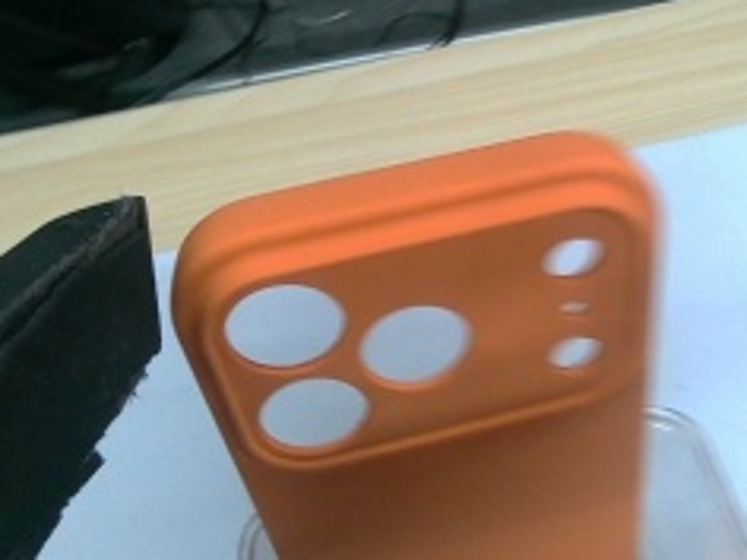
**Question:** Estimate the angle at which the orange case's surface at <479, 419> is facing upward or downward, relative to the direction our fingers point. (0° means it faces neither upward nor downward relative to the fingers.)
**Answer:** 13 deg down

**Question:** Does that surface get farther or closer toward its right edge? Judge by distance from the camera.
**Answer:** farther

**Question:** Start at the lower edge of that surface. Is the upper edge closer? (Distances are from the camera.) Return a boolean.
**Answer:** true

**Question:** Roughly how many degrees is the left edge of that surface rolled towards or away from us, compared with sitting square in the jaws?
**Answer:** 10 deg towards

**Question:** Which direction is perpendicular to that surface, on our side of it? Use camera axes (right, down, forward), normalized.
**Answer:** (0.12, 0.61, -0.78)

